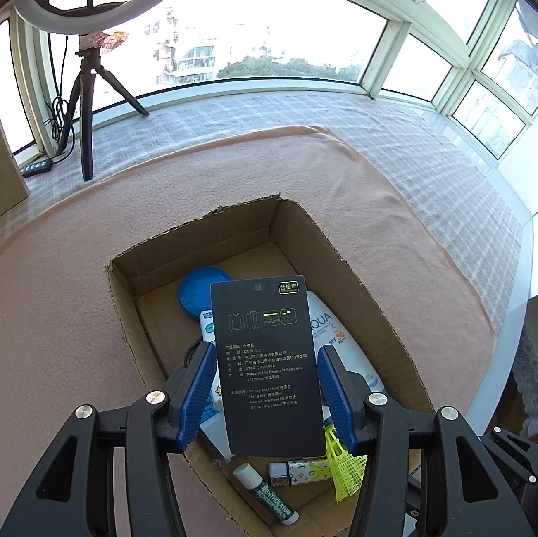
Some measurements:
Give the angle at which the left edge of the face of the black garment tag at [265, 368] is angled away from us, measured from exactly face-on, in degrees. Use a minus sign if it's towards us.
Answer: -2
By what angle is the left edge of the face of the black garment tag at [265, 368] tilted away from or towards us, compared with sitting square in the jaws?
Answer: towards by 1°
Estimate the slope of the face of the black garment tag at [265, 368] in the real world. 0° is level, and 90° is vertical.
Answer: 14°
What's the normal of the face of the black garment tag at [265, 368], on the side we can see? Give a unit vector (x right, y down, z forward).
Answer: [0.05, -0.33, -0.94]
